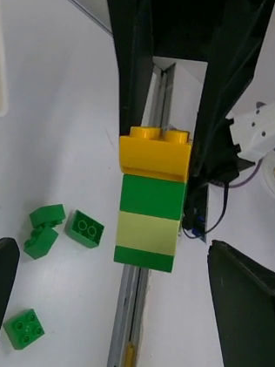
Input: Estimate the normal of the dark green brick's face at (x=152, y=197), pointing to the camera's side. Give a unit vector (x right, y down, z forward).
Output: (-0.20, 0.31, -0.93)
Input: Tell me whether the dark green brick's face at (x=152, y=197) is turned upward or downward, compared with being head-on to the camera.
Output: downward
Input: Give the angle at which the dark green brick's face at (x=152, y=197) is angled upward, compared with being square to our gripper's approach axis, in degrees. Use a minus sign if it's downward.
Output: 27
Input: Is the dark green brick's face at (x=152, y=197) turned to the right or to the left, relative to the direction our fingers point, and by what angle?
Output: 15° to the left
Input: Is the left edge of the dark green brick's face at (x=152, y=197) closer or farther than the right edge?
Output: farther
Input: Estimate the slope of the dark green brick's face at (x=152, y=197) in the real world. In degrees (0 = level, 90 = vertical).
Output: 67°
